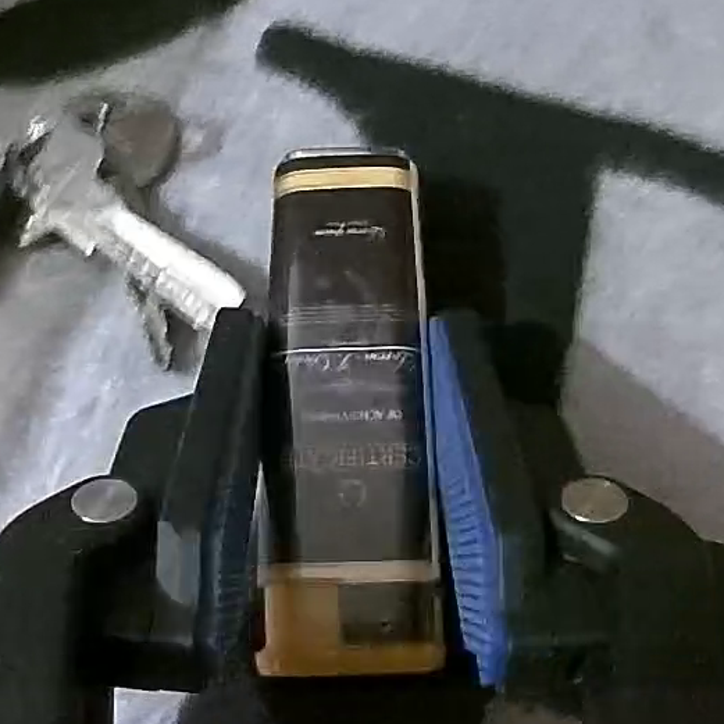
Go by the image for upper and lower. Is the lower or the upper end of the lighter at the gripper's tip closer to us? lower
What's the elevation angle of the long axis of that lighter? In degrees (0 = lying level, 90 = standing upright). 4°
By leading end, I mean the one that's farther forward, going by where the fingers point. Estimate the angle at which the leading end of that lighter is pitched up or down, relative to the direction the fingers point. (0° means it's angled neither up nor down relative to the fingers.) 42° up
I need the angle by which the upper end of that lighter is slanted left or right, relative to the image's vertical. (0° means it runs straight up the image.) 2° left
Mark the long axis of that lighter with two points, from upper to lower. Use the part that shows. (338, 149) and (356, 677)
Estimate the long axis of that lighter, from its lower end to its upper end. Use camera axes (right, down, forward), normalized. (-0.04, -0.95, 0.30)
